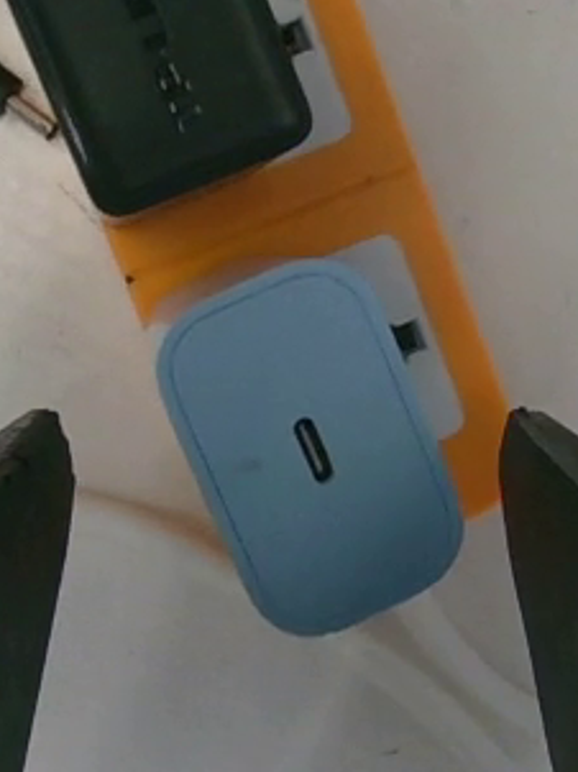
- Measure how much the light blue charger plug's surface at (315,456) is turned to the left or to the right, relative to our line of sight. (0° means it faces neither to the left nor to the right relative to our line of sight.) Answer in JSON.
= {"direction": "right", "degrees": 10}
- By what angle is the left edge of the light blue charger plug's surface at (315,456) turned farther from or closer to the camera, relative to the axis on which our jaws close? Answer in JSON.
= {"direction": "closer", "degrees": 9}
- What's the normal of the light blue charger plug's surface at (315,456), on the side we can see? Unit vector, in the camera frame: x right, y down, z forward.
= x=0.14, y=0.06, z=-0.99
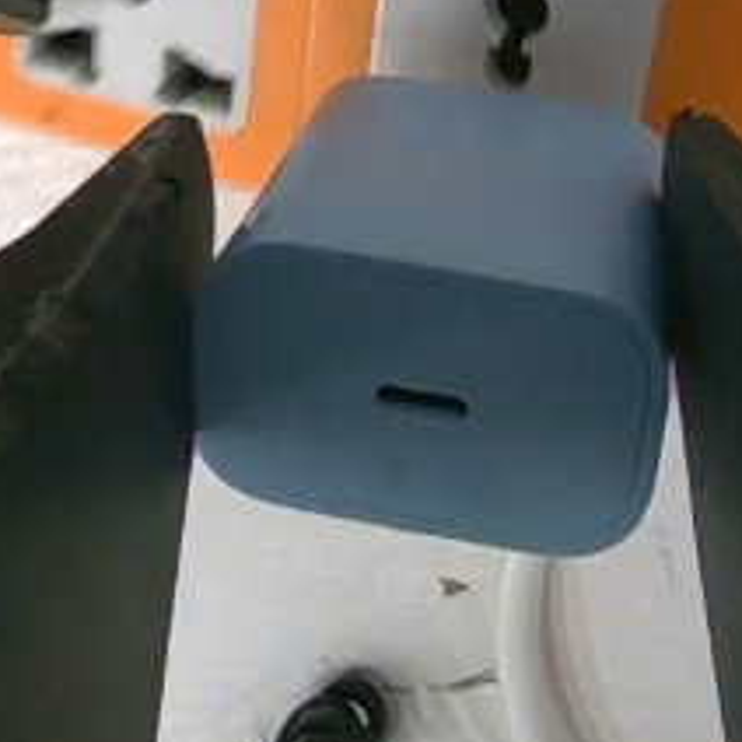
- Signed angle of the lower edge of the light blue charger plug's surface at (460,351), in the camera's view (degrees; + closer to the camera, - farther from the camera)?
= -28
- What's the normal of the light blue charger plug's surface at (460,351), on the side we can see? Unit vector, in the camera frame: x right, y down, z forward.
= x=-0.16, y=0.48, z=-0.87
